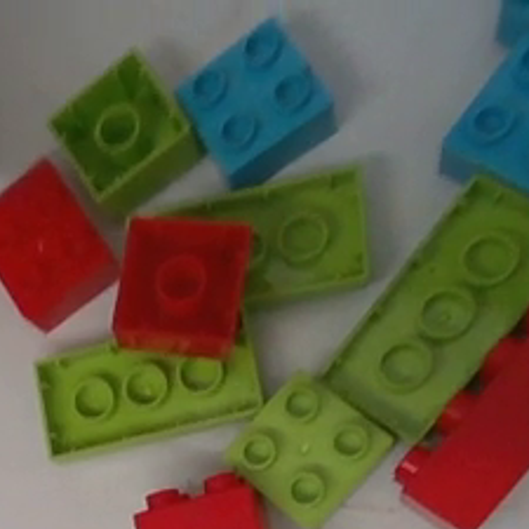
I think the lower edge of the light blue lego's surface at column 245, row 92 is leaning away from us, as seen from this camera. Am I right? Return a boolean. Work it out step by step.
Normal (right, down, forward): x=-0.10, y=-0.30, z=-0.95
Result: false
